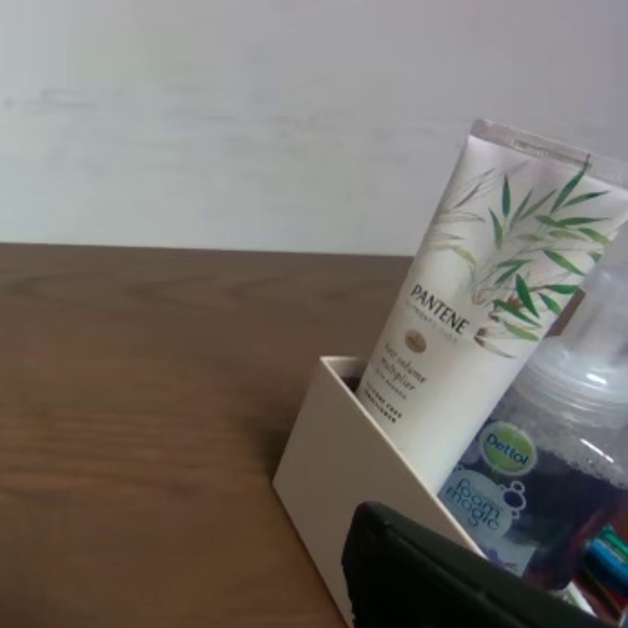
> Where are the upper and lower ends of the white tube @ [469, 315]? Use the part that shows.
[567, 135] and [386, 469]
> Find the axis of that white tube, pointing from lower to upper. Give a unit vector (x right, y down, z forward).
x=0.33, y=-0.89, z=-0.30
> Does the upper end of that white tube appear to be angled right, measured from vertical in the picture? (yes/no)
yes
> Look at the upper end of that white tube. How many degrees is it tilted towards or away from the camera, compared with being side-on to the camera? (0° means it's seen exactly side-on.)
towards by 14 degrees
